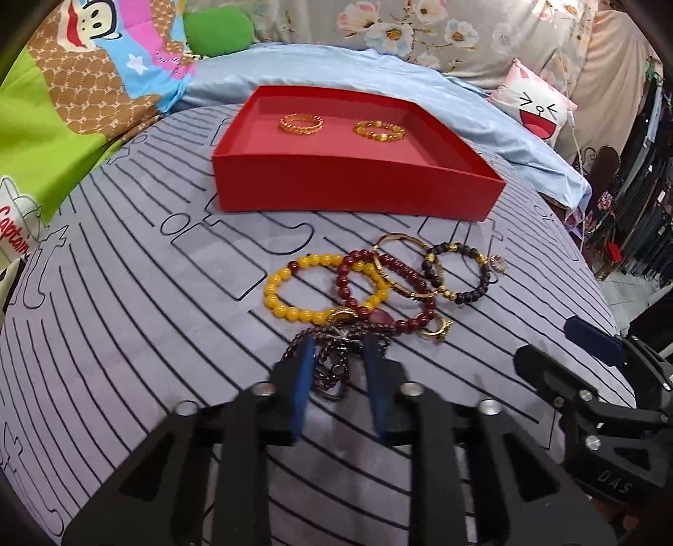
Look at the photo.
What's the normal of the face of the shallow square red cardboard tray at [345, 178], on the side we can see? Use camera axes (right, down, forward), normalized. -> (0.12, 0.82, -0.56)
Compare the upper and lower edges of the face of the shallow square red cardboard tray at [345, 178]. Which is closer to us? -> Upper.
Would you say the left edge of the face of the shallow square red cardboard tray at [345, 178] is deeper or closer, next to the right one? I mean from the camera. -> Closer.
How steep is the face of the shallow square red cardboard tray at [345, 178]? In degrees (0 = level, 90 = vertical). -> 89°.
